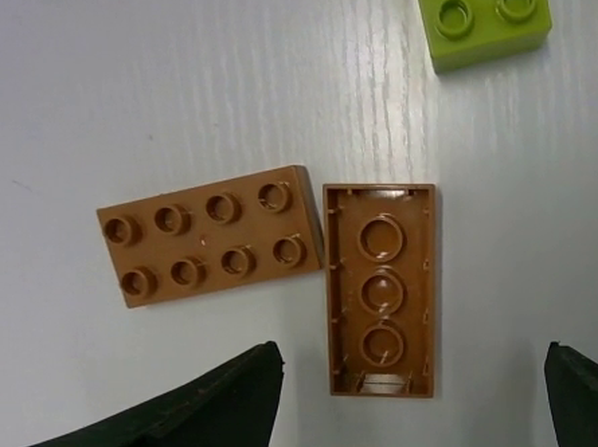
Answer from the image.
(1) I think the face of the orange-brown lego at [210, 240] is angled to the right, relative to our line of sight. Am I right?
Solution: No.
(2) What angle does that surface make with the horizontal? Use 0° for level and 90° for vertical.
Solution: 1 degree.
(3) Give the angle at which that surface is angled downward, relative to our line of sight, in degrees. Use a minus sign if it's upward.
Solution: 6
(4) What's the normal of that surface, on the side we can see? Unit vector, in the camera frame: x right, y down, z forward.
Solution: x=-0.31, y=0.06, z=-0.95
